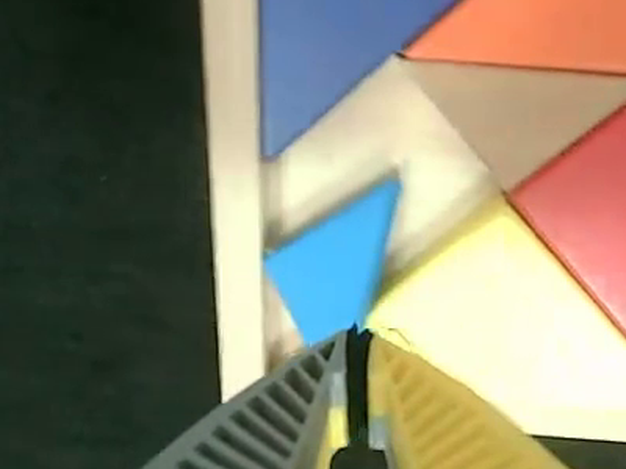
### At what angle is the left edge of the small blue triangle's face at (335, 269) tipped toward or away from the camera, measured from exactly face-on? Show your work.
Normal (right, down, forward): x=-0.15, y=0.35, z=-0.93
Result: 7 degrees away

